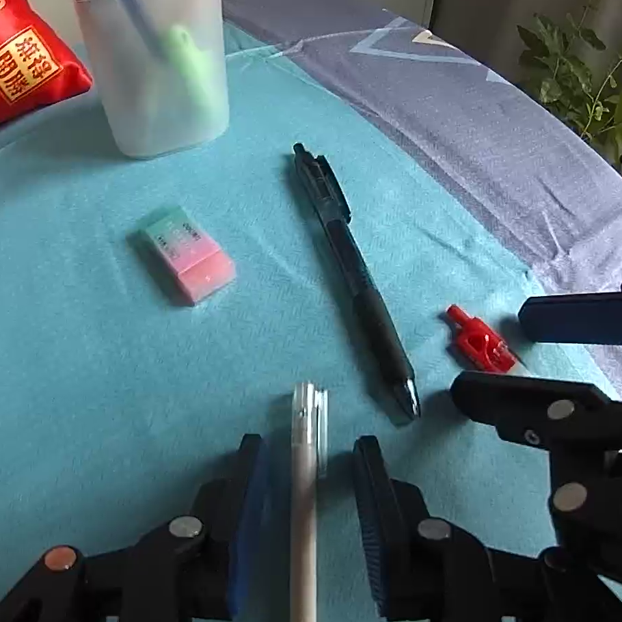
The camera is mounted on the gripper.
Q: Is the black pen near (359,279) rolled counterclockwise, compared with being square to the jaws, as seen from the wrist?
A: Yes
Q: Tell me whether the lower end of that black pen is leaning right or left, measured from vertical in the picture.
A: Right
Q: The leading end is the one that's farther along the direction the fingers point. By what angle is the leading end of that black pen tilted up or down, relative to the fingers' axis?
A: 47° up
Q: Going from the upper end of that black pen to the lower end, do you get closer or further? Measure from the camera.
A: Closer
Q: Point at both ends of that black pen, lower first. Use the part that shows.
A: (412,419) and (301,141)
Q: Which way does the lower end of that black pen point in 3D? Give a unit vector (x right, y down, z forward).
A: [0.25, 0.83, -0.50]
